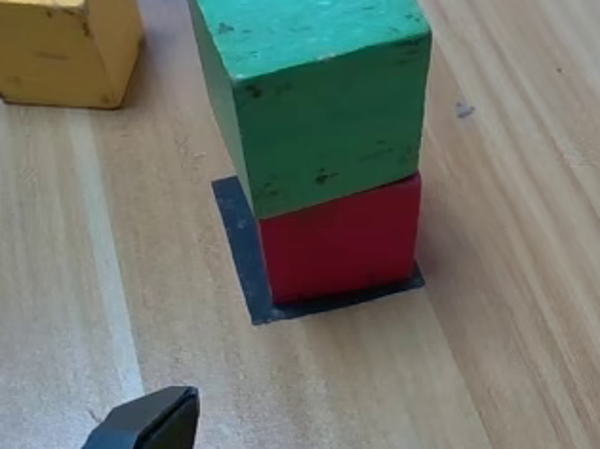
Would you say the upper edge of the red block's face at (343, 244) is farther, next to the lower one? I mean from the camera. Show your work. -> Normal (right, down, forward): (0.19, 0.73, -0.66)
Result: no
